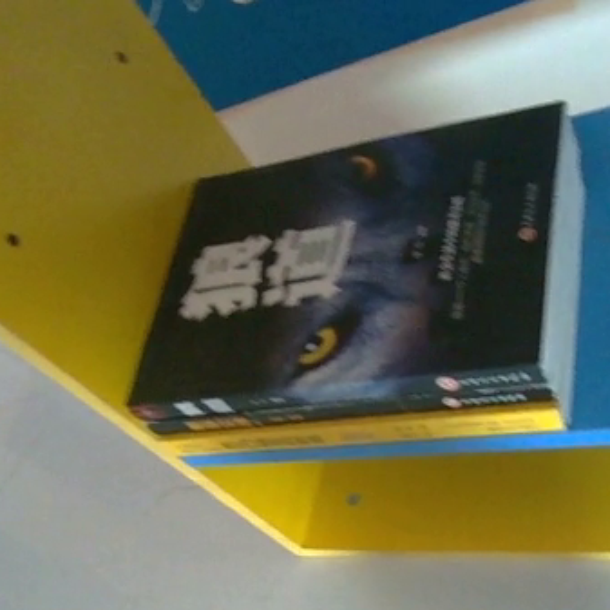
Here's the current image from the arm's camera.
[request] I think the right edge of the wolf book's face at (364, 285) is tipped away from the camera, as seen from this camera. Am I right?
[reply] no
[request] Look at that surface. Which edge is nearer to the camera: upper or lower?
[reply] lower
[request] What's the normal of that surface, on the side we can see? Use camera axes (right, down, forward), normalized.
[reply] (-0.50, -0.58, -0.64)
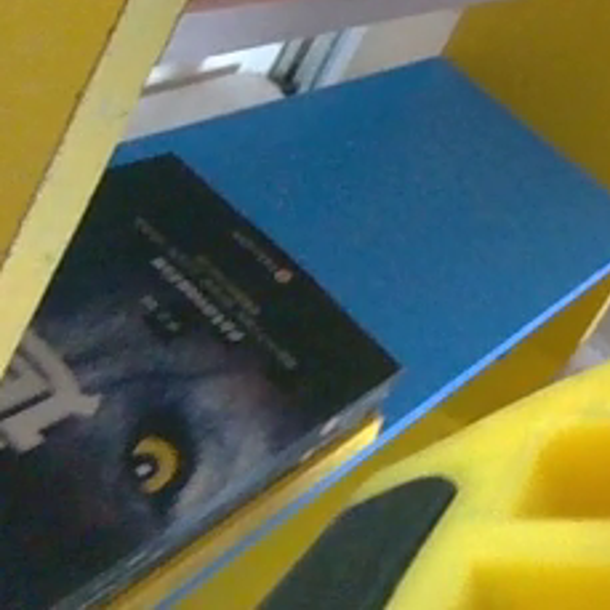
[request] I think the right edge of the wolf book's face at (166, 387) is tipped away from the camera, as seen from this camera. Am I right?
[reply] yes
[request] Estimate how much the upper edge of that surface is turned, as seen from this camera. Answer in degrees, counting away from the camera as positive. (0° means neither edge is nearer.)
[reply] 40
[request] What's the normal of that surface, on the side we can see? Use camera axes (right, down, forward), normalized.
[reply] (0.35, -0.65, -0.67)
